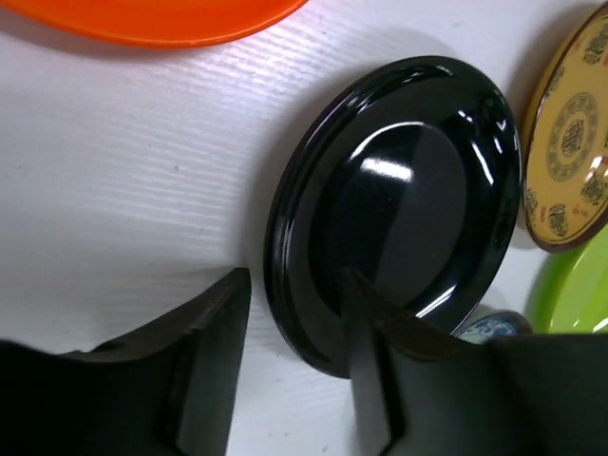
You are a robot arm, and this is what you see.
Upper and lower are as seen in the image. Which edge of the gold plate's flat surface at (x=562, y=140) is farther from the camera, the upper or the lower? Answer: the lower edge
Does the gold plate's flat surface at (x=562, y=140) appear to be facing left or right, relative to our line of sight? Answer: right
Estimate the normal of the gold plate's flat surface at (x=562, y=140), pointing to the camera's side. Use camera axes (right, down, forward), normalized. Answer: [0.49, 0.30, -0.82]
